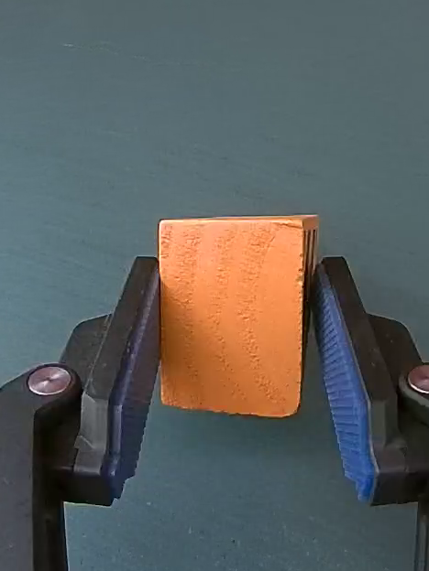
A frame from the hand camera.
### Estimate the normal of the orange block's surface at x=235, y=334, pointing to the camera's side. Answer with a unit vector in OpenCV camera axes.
(-0.30, 0.25, -0.92)

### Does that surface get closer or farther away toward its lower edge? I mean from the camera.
farther away

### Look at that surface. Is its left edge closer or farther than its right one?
farther

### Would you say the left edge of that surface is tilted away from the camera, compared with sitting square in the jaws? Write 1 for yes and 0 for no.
1

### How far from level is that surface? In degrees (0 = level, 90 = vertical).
45 degrees

